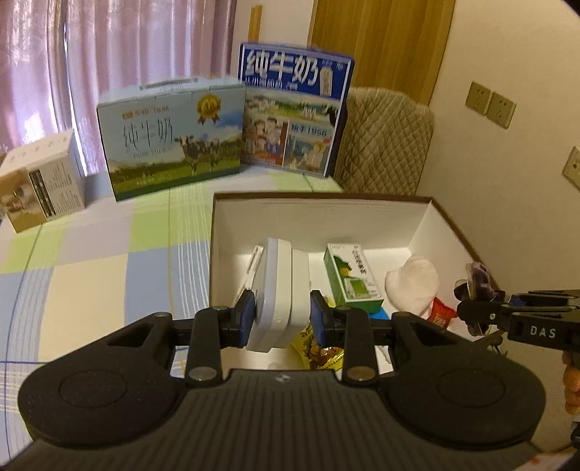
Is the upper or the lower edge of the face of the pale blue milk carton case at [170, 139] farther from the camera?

the lower edge

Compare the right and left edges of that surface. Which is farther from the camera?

the right edge

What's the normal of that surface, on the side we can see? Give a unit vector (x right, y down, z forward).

x=0.50, y=0.65, z=-0.57

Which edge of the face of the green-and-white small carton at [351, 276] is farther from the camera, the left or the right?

the right edge

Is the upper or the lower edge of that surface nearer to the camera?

the lower edge

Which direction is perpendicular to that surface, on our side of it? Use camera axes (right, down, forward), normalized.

x=0.11, y=-0.78, z=-0.61

